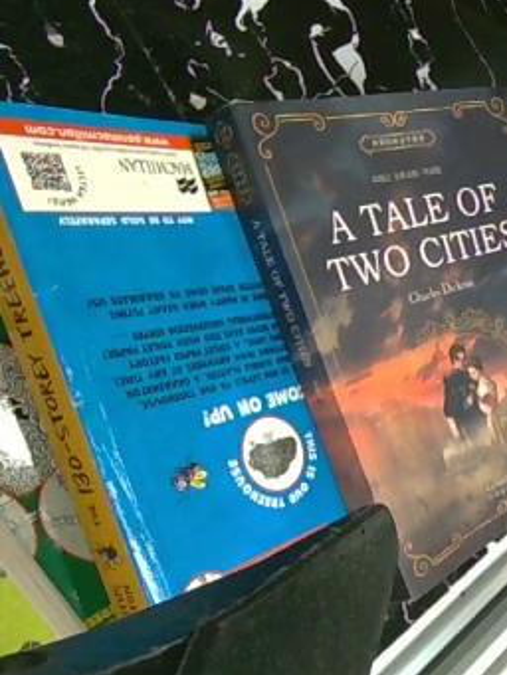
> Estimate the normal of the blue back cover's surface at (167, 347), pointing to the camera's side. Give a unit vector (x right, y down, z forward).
(0.63, -0.21, -0.75)
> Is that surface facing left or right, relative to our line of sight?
right
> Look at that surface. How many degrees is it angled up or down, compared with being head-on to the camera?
14 degrees up
